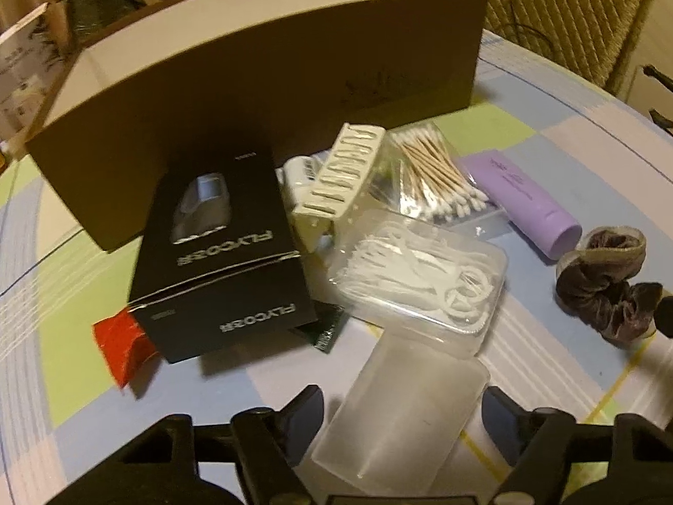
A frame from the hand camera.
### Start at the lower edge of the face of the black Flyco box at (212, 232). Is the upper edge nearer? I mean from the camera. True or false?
False

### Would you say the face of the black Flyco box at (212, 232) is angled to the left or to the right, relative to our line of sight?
Left

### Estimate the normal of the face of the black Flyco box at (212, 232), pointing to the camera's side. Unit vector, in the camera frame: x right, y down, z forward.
(-0.12, -0.76, -0.63)

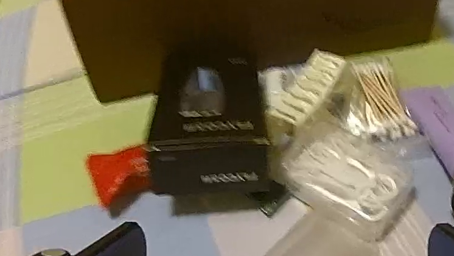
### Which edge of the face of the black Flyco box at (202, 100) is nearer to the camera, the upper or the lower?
Lower

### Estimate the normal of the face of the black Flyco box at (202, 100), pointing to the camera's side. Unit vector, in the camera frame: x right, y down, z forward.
(-0.06, -0.82, -0.57)

